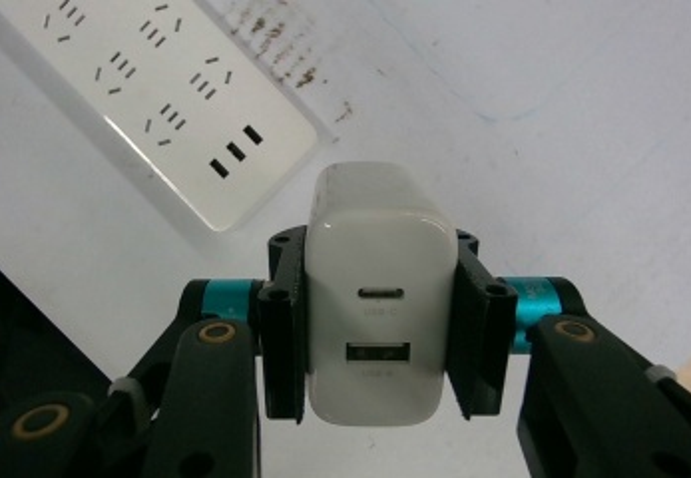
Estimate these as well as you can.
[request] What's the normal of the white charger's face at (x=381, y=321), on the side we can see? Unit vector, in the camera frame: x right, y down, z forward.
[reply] (0.07, 0.31, -0.95)
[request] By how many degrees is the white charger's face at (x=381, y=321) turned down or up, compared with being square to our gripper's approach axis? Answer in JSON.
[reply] {"direction": "none", "degrees": 0}
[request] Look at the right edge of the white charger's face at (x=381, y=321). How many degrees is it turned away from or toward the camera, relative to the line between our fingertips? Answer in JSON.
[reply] {"direction": "away", "degrees": 1}
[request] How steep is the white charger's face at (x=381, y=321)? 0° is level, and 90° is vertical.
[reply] 14°
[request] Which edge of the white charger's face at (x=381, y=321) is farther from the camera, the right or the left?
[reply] right
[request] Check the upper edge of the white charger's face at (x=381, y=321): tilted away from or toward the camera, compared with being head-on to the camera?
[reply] toward
